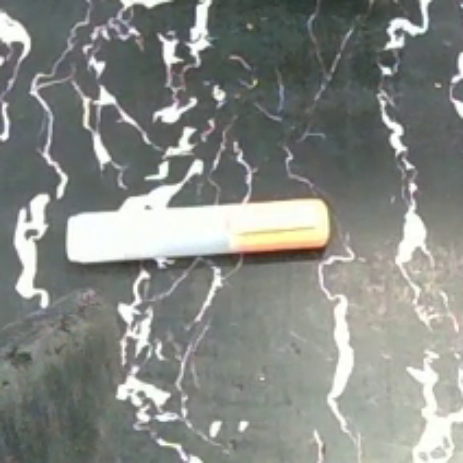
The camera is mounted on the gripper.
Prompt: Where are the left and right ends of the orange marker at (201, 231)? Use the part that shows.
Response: (65, 240) and (330, 224)

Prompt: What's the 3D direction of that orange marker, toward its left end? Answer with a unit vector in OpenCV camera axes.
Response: [-0.99, 0.06, 0.09]

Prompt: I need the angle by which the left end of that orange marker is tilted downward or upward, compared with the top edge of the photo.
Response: 3° down

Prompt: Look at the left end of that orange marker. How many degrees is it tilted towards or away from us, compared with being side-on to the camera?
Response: 7° away

